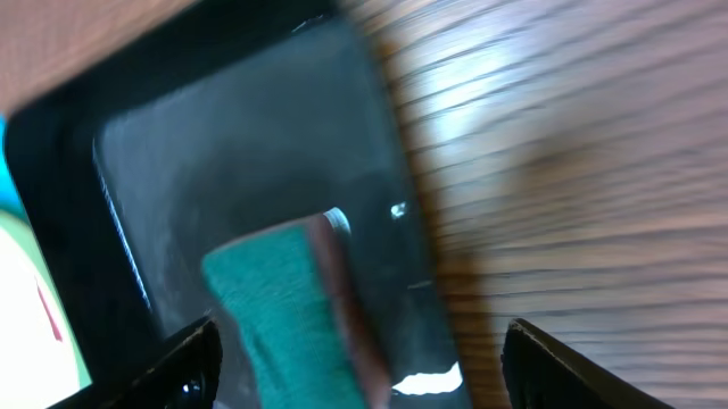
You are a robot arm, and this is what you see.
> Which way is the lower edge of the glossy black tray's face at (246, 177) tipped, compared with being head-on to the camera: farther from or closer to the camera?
Farther.
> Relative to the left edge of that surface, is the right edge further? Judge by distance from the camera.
No.
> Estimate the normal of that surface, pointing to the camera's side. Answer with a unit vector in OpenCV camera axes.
(-0.32, 0.20, -0.93)
